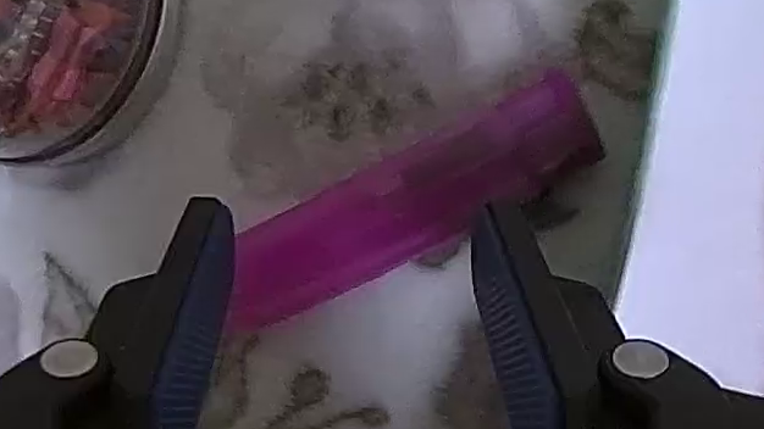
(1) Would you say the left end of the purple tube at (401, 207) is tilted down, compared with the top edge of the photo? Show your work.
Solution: Ends: left (211, 306); right (586, 99)
Result: yes
